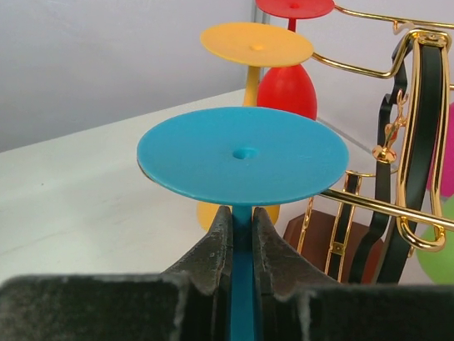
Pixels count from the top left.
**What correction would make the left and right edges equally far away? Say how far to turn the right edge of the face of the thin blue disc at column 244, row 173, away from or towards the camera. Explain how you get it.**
Normal (right, down, forward): x=0.00, y=-0.81, z=-0.58
Result: Turn it towards the camera by 3 degrees.

